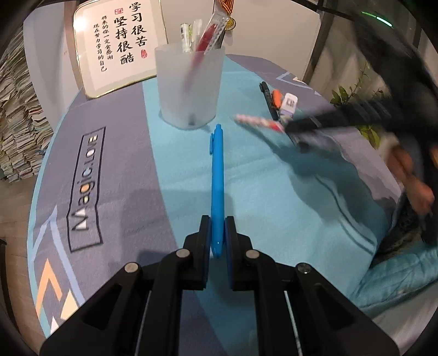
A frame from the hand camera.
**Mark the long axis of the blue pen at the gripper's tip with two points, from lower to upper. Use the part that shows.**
x=218, y=257 and x=216, y=124

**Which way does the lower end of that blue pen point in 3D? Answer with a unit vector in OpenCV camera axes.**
(0.01, 0.82, -0.57)

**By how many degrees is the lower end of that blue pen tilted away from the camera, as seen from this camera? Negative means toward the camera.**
-36

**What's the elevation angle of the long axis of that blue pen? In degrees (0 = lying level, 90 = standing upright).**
0°

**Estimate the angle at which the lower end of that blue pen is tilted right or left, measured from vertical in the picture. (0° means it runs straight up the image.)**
1° right

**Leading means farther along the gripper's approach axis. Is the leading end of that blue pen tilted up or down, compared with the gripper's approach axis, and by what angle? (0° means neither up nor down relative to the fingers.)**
40° up

